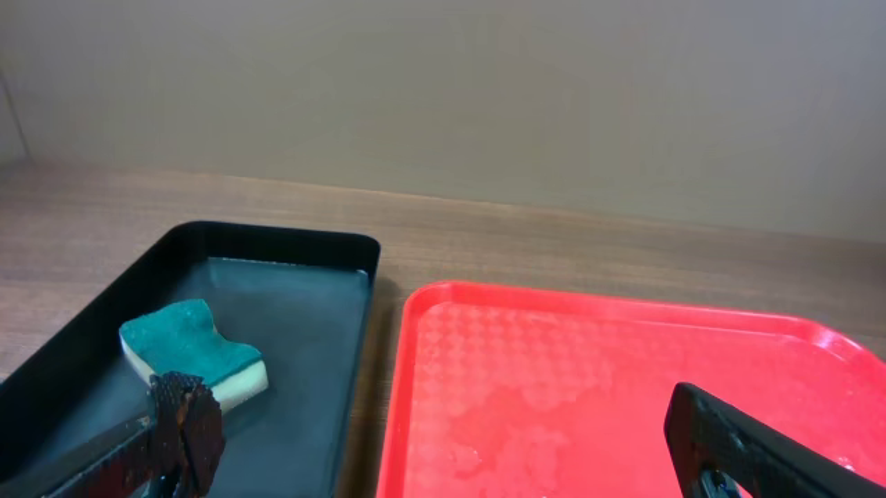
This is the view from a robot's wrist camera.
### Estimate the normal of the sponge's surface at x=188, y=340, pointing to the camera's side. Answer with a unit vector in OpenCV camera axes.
x=0.08, y=-0.86, z=-0.51

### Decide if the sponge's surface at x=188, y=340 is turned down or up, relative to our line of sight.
Up

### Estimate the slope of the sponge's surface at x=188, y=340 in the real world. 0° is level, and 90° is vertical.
3 degrees

